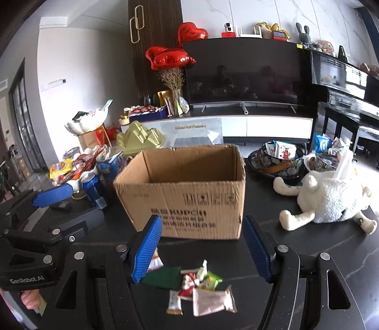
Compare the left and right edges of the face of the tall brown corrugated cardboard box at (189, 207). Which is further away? Left.
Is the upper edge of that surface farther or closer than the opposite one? Closer.
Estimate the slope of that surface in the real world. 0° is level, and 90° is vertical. 89°.
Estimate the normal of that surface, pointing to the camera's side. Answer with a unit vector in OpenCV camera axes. x=-0.17, y=0.50, z=-0.85
